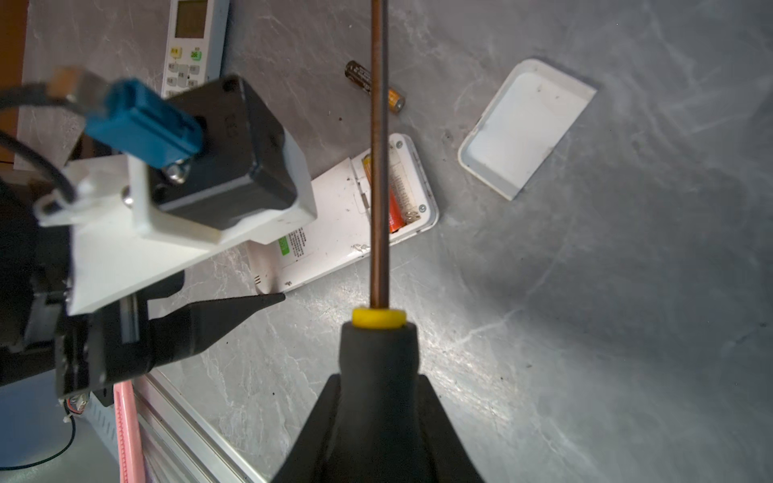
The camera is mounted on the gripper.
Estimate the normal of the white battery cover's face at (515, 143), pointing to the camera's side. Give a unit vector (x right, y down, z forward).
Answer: [-0.39, 0.13, -0.91]
